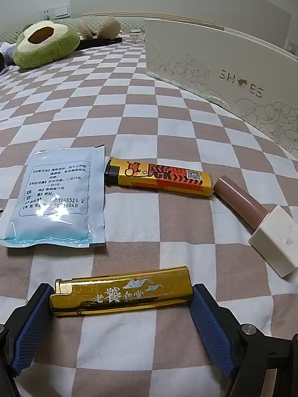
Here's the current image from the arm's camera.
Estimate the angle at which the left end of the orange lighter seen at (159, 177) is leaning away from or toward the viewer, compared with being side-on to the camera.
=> 3 deg toward
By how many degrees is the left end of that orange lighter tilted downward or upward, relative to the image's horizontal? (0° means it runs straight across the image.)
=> 9 deg up
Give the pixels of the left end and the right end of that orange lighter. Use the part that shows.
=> (105, 170) and (213, 187)
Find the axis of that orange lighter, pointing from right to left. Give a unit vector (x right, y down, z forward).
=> x=-0.99, y=-0.14, z=-0.01
